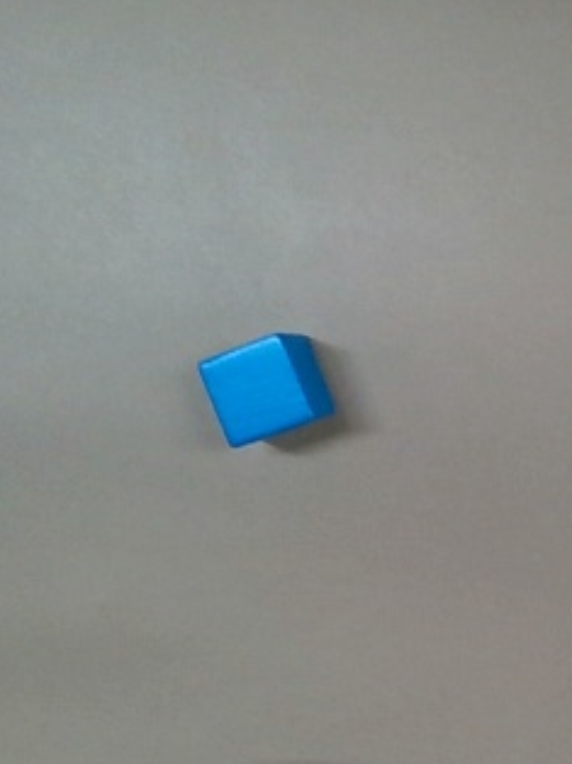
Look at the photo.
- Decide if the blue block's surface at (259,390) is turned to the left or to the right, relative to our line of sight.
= To the left.
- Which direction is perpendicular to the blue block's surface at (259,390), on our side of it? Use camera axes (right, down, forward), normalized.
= [-0.29, 0.01, -0.96]
